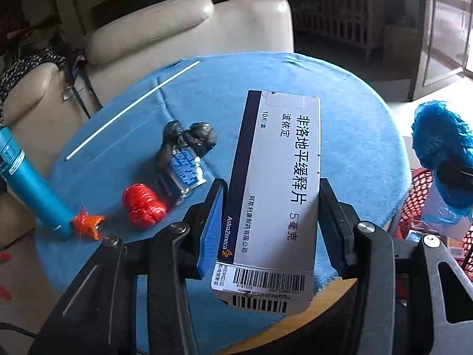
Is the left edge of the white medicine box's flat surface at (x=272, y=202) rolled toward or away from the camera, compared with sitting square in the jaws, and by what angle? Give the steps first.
Normal (right, down, forward): x=-0.13, y=-0.38, z=-0.91
Line between the fingertips: x=0.99, y=0.02, z=-0.12
Result: 1° away from the camera.
